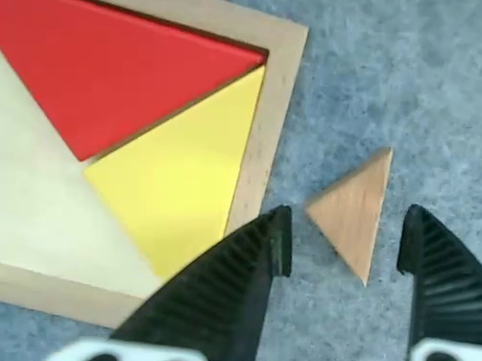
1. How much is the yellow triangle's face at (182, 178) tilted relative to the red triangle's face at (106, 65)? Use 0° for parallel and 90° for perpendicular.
1 deg.
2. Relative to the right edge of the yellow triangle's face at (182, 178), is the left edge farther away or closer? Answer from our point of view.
Farther away.
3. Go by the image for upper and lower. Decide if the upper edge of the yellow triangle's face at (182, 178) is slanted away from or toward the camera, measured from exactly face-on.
Toward.
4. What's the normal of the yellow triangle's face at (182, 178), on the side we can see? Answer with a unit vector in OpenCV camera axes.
[-0.17, 0.35, -0.92]
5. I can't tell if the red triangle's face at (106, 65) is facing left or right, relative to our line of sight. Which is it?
Left.
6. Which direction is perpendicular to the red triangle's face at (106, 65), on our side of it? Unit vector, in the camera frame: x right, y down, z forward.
[-0.18, 0.33, -0.93]
